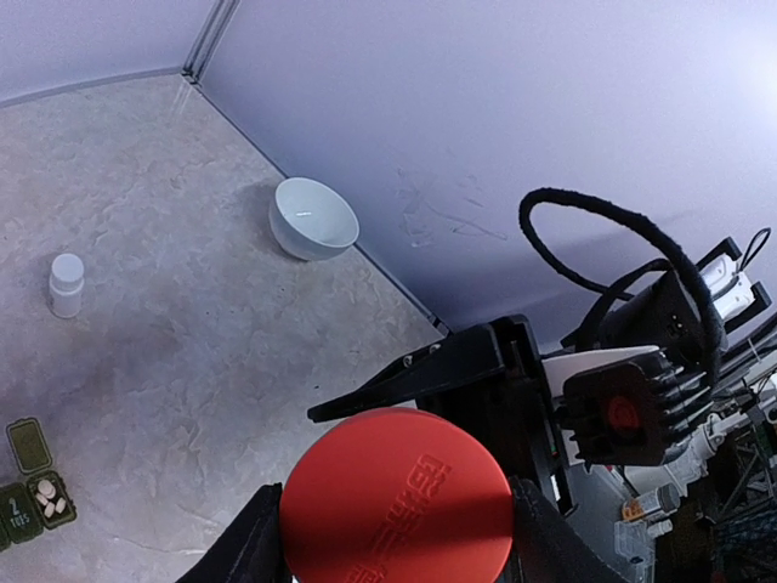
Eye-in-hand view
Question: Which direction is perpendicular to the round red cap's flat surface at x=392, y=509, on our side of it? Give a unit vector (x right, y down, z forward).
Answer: x=0.01, y=-0.19, z=-0.98

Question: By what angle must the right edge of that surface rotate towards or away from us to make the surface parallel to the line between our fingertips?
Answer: turn it 1° towards us

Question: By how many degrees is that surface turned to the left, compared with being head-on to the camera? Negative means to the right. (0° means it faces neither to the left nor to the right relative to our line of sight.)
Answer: -1

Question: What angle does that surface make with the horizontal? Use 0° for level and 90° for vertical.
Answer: 46°

